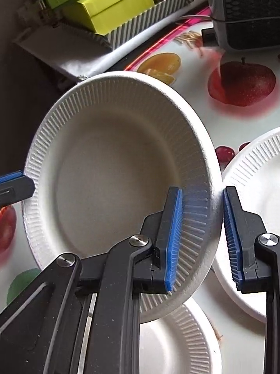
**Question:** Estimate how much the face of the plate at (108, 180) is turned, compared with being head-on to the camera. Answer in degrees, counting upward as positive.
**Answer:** 9

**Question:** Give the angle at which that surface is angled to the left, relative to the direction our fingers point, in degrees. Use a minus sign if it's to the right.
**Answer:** 18

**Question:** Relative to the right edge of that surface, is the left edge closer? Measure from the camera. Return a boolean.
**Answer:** False

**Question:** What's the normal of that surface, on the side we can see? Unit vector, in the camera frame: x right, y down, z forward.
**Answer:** (-0.48, -0.10, -0.87)

